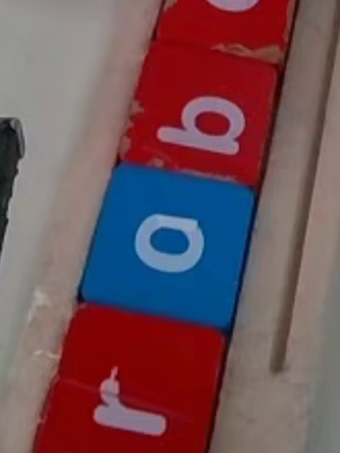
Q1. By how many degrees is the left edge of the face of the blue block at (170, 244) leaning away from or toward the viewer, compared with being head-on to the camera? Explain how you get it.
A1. Normal (right, down, forward): (0.00, -0.34, -0.94)
Result: 0 degrees

